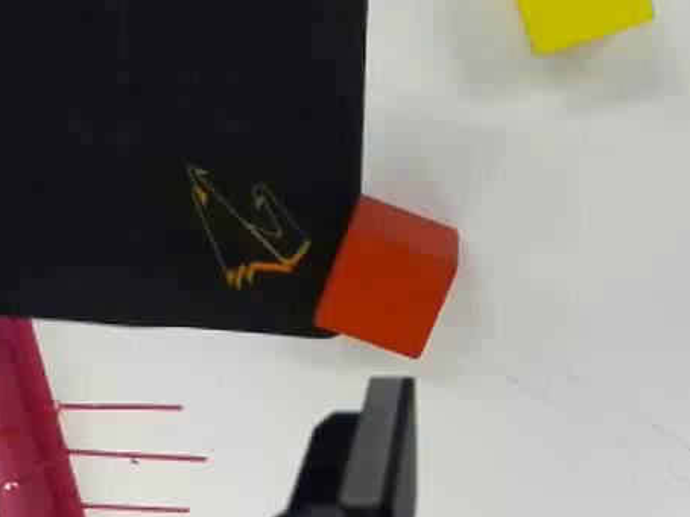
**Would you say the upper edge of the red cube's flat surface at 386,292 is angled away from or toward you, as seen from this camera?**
Toward.

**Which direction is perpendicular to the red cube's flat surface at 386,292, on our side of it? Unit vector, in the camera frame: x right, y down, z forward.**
(-0.20, 0.28, -0.94)

